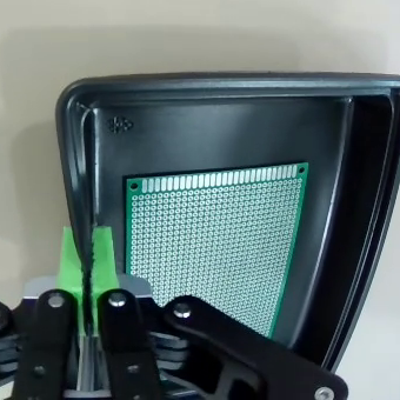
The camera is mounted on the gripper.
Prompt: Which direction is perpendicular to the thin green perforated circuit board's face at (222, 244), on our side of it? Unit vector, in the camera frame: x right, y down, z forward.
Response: (0.33, 0.44, -0.83)

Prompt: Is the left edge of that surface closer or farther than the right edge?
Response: Closer.

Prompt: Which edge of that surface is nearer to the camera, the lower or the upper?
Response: Upper.

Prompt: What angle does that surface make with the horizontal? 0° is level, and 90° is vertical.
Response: 0 degrees.

